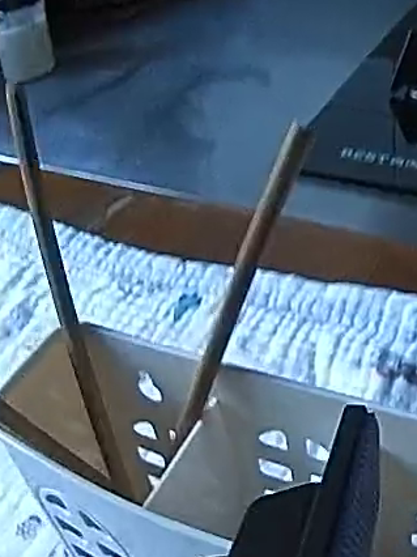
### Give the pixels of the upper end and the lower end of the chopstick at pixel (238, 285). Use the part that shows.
(303, 124) and (179, 448)

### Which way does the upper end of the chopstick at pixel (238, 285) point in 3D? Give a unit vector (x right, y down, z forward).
(0.30, -0.80, -0.51)

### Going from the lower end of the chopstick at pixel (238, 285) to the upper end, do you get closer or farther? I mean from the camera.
Closer

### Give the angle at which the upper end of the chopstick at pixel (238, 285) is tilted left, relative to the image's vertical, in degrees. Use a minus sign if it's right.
-21

